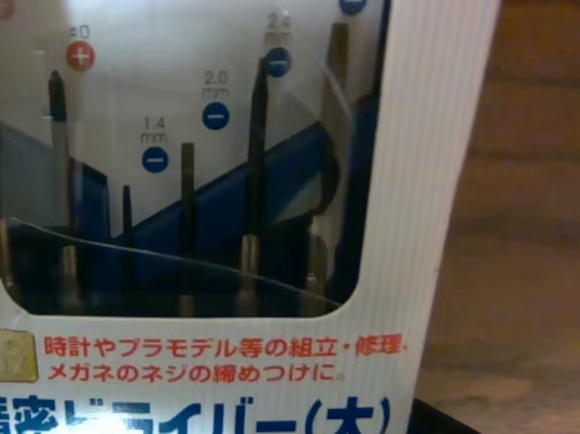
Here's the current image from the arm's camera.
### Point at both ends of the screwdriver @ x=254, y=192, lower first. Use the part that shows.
x=246, y=316 and x=262, y=58

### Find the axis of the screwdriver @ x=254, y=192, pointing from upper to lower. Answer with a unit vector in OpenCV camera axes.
[-0.05, 1.00, -0.04]

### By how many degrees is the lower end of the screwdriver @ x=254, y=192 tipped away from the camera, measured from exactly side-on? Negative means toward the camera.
-6

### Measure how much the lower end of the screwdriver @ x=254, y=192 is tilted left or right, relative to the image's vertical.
3 deg left

